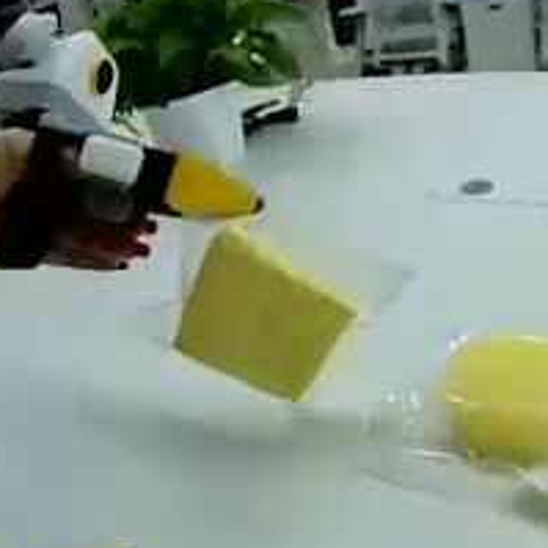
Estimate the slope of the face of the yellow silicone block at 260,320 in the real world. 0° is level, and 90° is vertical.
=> 77 degrees
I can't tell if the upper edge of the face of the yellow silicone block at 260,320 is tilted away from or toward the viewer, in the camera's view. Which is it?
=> toward the viewer
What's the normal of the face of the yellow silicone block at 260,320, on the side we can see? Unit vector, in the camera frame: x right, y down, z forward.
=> (-0.15, 0.30, -0.94)
